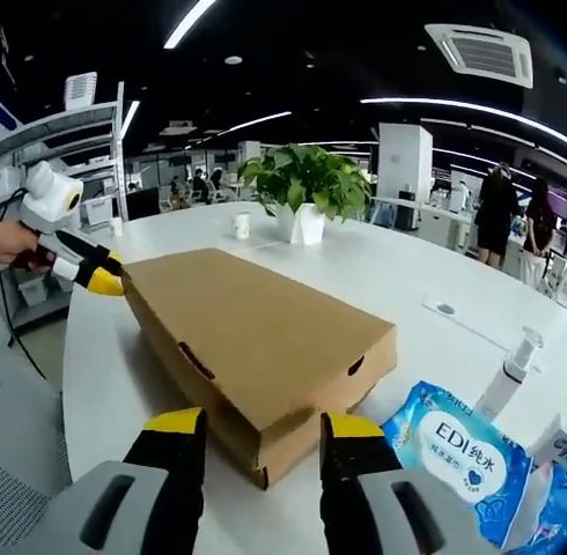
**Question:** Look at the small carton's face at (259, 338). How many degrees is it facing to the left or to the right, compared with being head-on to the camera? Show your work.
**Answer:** Normal (right, down, forward): x=0.04, y=-0.92, z=-0.39
Result: 0 degrees.

